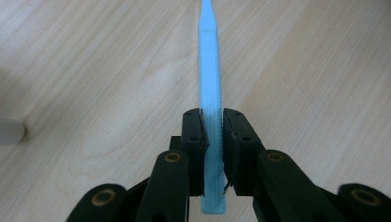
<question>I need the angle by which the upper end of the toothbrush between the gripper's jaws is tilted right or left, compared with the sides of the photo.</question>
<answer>Left by 4 deg.</answer>
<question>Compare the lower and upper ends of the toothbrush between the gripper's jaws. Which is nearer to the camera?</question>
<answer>Lower.</answer>
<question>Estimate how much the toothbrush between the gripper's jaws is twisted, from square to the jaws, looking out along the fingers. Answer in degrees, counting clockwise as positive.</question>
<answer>-3</answer>
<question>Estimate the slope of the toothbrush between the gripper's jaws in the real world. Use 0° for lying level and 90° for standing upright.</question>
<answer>7 deg.</answer>
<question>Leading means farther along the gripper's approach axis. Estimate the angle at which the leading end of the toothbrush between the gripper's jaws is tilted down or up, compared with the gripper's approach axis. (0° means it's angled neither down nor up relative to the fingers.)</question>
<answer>Up by 56 deg.</answer>
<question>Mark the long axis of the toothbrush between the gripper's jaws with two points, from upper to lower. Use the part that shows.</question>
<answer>(204, 0) and (218, 213)</answer>
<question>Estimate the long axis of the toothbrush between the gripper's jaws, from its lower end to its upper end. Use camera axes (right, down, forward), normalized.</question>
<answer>[-0.04, -0.96, 0.26]</answer>
